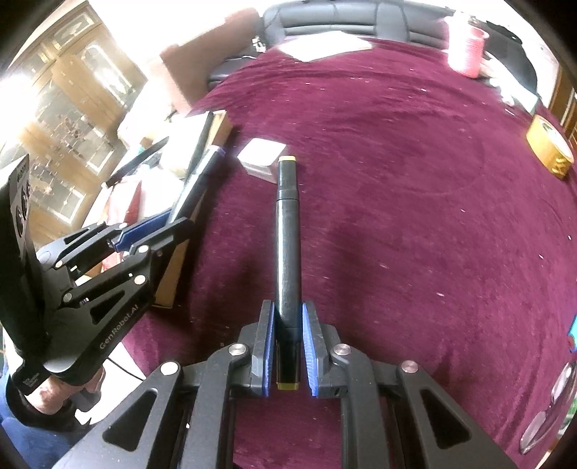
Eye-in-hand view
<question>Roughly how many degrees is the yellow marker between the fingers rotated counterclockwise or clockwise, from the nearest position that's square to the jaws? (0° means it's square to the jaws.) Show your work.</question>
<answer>Ends: upper x=288, y=156; lower x=289, y=390
Axis, lower to upper (right, down, forward): (-0.01, -0.95, 0.31)
Fingers: (-0.02, -0.20, 0.98)
Result: 0°</answer>
